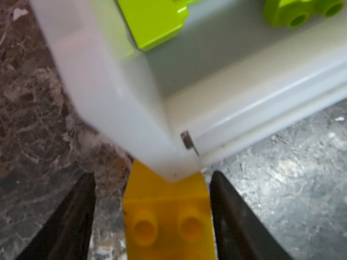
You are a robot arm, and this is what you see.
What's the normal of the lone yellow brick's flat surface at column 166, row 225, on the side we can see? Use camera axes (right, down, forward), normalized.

x=0.04, y=0.25, z=-0.97

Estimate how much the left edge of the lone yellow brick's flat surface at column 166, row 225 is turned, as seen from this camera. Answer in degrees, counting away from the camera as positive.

0

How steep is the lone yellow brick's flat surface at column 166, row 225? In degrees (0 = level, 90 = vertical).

1°.

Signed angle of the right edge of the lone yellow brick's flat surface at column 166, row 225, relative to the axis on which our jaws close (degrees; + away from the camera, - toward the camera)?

-4

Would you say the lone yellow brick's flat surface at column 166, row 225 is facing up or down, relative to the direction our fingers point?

Up.

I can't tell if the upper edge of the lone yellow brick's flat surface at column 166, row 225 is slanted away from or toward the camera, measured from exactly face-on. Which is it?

Toward.

